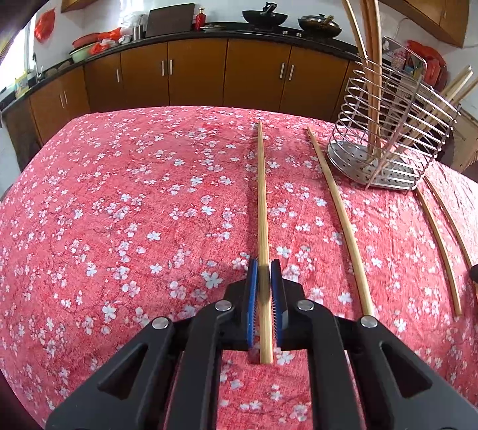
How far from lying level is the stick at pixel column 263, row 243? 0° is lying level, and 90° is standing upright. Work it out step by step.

Ends: upper column 260, row 121; lower column 266, row 364
Axis, lower to upper (right, down, forward): (0.05, -0.77, 0.64)
Up: (0.05, -0.62, -0.78)
Result: 1°.

